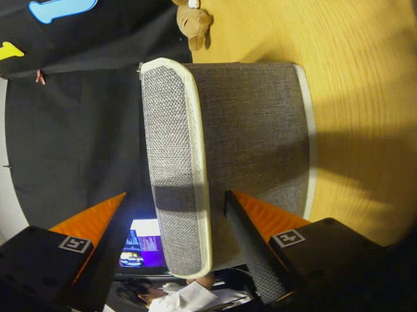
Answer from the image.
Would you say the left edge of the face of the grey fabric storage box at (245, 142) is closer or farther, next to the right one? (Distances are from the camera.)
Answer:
closer
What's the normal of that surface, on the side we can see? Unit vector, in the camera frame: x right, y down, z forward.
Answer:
[0.31, 0.10, -0.95]
